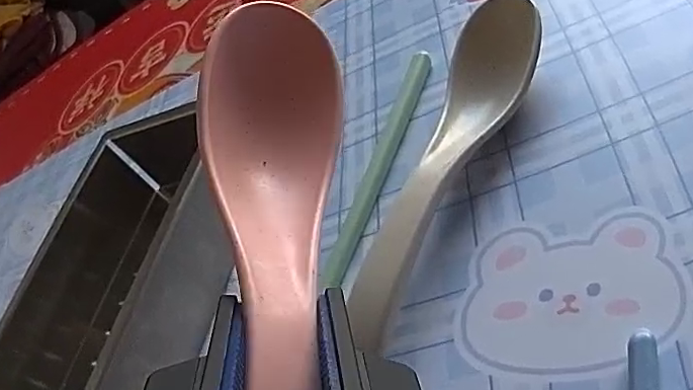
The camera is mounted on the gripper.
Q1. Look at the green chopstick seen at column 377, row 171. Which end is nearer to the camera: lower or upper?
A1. Lower

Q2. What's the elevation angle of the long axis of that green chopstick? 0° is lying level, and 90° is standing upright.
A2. 1°

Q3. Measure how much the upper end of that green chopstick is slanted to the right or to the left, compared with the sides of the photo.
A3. 23° right

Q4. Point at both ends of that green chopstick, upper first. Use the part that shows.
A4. column 426, row 52 and column 326, row 289

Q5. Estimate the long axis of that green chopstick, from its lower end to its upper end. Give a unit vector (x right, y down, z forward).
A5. (0.37, -0.82, 0.44)

